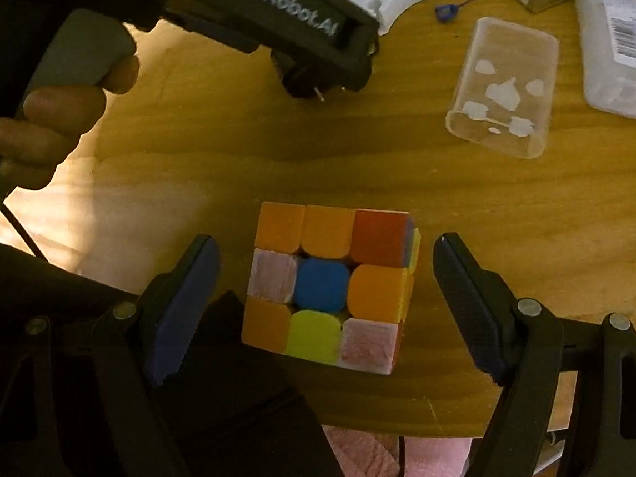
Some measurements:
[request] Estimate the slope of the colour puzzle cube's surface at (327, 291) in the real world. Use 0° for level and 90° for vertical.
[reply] 4 deg
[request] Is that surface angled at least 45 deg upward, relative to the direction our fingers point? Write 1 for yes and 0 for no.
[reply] 0
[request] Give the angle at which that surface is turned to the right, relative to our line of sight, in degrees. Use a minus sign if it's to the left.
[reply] -20
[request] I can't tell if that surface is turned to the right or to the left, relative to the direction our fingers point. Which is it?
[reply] to the left
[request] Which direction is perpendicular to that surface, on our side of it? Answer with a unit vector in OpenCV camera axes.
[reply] x=-0.37, y=-0.09, z=-0.92
